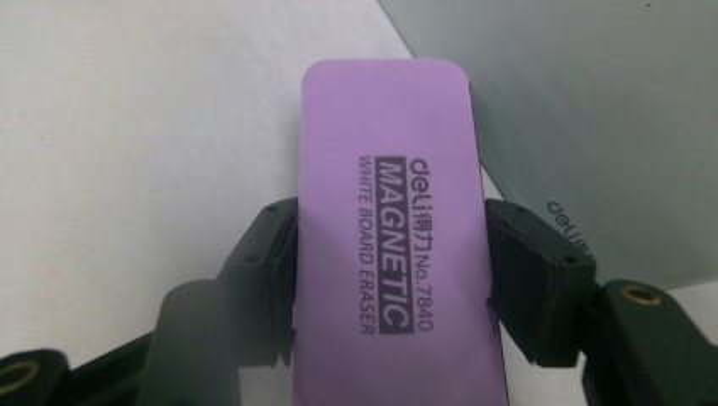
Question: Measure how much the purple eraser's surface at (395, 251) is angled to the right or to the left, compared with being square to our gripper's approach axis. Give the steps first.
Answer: Normal (right, down, forward): [0.00, -0.29, -0.96]
Fingers: [-0.01, -0.31, 0.95]
Result: 1 degree left

